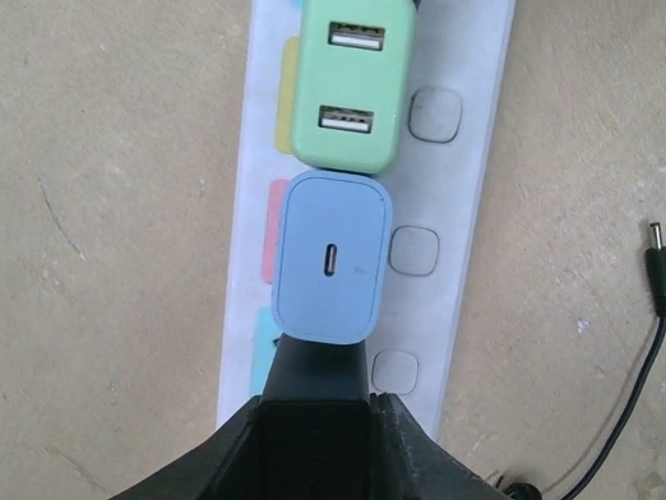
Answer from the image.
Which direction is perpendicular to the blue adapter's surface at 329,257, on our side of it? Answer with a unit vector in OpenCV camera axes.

(-0.04, 0.12, -0.99)

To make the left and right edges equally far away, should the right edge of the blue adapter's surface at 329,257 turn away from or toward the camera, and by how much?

turn it 3 deg away from the camera

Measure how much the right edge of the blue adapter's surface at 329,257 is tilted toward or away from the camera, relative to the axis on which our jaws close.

0 deg

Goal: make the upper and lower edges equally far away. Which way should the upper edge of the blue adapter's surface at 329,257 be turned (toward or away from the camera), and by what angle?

turn it 7 deg away from the camera

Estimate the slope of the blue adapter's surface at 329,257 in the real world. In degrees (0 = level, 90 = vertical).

3 deg

